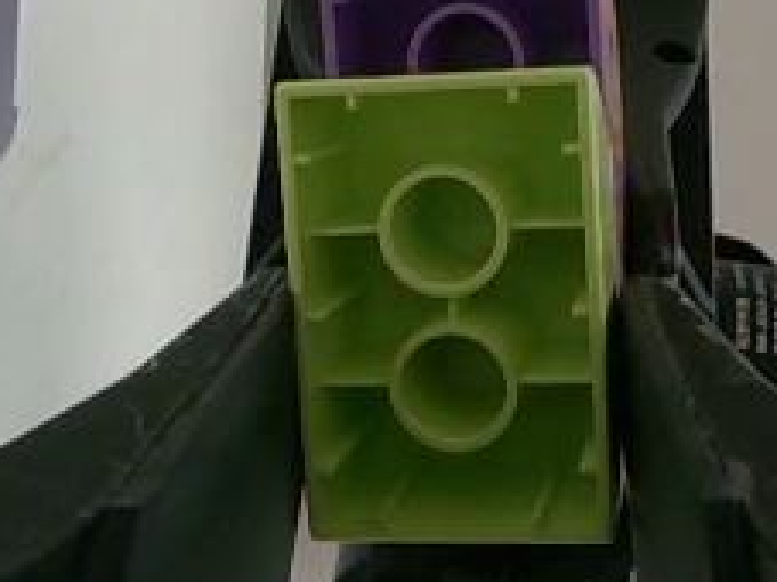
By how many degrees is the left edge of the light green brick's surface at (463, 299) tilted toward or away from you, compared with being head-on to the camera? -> away by 8 degrees
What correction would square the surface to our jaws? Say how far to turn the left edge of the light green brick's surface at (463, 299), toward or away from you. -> turn it toward me by 5 degrees
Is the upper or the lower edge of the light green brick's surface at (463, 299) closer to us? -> upper
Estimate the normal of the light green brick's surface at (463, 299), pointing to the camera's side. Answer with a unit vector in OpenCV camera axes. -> [-0.19, 0.18, -0.96]
